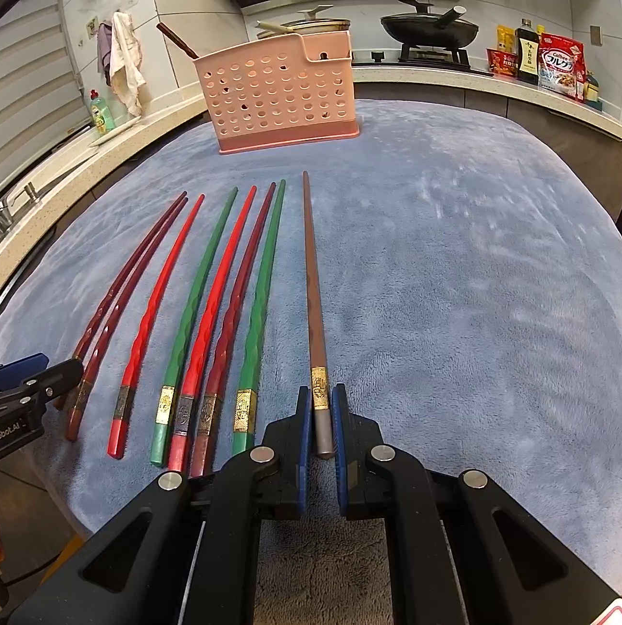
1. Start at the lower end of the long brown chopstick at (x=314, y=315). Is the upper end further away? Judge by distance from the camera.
Yes
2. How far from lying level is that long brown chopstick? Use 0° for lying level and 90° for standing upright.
1°
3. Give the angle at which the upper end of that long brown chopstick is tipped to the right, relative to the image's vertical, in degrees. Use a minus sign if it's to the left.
-4
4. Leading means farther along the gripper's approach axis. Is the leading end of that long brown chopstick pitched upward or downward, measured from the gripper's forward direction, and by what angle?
37° up
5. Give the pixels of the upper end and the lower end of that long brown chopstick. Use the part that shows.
(x=305, y=171) and (x=325, y=459)
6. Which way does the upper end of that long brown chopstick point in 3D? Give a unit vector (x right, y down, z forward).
x=-0.04, y=-0.77, z=0.64
